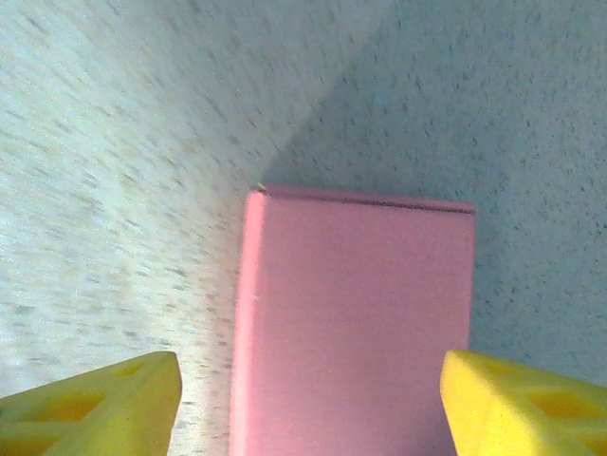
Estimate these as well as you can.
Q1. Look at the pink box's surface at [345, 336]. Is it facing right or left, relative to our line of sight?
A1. right

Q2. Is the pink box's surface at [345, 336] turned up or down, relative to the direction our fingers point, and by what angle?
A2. up by 24°

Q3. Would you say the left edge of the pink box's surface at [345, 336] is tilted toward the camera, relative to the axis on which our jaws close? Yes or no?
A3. yes

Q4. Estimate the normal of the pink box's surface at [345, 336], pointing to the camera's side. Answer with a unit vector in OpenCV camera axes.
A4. (0.30, 0.03, -0.95)

